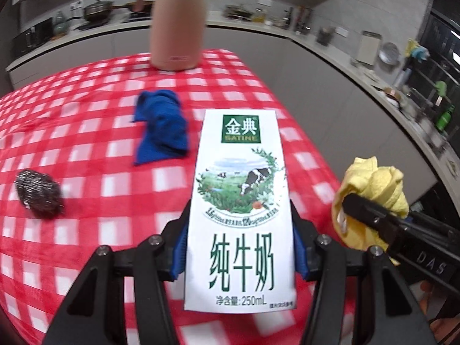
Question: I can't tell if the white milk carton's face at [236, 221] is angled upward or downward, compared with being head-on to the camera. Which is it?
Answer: Up

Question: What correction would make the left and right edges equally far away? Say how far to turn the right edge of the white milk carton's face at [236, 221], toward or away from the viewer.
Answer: Turn it 1° toward the viewer

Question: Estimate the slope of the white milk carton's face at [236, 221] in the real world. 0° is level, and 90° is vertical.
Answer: 13°

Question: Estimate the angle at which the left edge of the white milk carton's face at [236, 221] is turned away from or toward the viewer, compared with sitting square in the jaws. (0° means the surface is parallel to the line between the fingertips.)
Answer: 1° toward

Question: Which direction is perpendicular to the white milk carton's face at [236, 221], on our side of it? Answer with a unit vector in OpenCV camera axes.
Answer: (-0.01, -0.47, -0.88)

